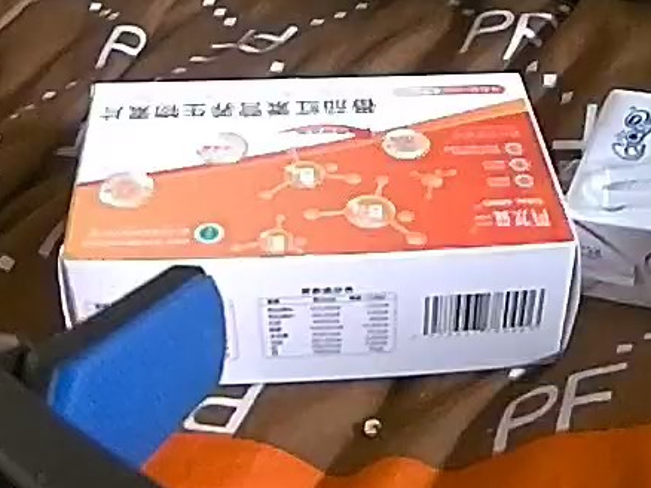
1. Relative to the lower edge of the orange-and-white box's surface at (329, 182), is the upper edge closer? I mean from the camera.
no
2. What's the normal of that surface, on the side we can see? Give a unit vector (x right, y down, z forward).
(-0.01, -0.73, -0.68)
